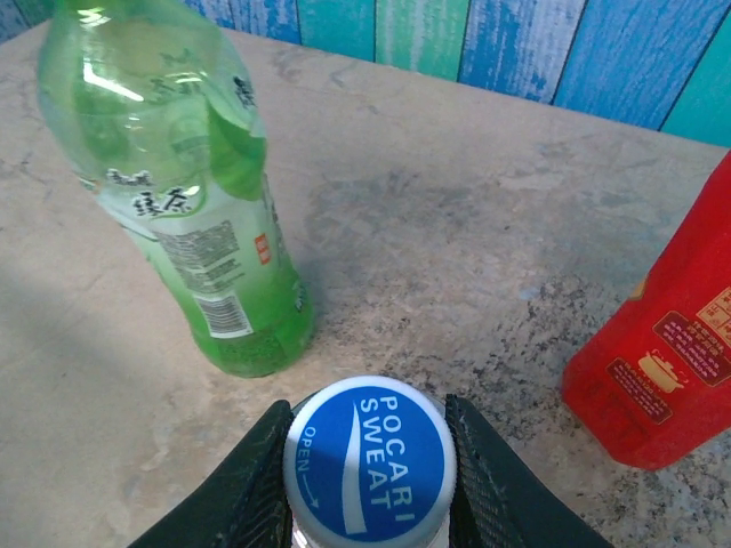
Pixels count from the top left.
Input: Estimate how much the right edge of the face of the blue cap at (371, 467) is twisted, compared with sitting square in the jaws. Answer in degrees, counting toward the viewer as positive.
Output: -1
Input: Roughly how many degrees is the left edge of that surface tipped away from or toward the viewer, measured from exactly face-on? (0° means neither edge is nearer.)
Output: 0°
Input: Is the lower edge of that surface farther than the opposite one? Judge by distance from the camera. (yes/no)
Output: No
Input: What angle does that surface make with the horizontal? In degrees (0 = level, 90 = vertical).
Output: 4°
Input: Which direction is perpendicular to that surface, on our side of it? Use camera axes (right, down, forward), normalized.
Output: [-0.01, -0.63, -0.78]
